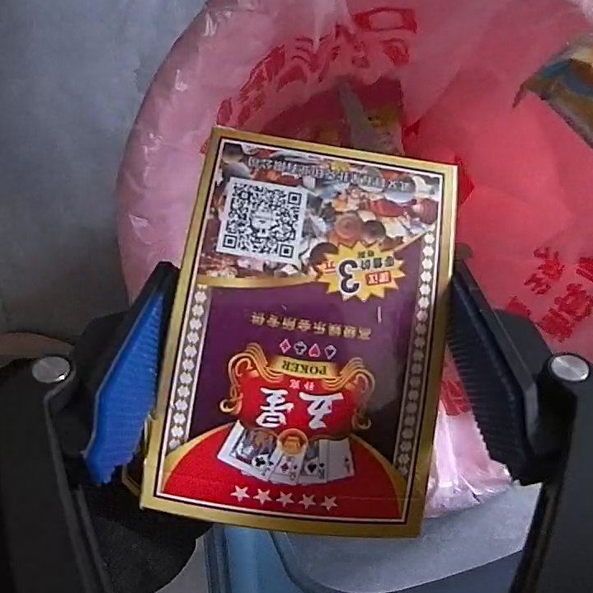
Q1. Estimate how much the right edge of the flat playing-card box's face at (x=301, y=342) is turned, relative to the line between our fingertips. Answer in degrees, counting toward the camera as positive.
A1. -5

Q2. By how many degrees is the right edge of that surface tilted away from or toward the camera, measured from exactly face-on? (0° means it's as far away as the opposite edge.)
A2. away by 5 degrees

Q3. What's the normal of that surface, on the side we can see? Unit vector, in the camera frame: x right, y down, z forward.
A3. [0.07, -0.12, -0.99]

